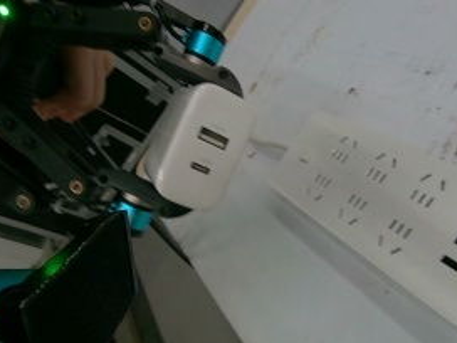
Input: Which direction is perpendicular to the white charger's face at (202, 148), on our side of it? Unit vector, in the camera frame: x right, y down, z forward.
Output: (0.23, 0.16, -0.96)
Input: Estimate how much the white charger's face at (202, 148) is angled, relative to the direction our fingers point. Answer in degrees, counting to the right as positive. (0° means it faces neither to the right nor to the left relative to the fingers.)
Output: 18
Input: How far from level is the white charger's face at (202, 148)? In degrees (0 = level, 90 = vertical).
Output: 71 degrees
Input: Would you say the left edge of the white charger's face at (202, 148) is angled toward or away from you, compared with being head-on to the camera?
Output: Toward
